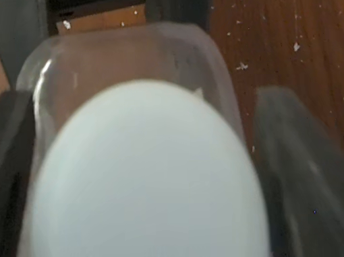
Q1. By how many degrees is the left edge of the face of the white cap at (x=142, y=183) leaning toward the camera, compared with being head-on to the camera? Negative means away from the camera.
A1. 5

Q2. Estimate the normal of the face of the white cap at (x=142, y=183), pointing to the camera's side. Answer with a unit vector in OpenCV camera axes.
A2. x=0.15, y=-0.10, z=-0.98

